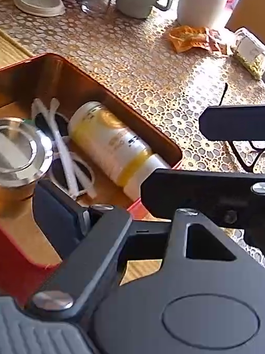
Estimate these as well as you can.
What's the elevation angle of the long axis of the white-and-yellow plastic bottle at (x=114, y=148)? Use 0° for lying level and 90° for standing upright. 1 degree.
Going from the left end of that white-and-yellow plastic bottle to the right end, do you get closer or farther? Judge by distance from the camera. Closer.
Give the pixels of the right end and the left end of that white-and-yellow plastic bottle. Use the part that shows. (x=151, y=185) and (x=76, y=111)
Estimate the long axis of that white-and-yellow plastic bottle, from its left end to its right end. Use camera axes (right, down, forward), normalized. x=0.69, y=0.68, z=-0.24
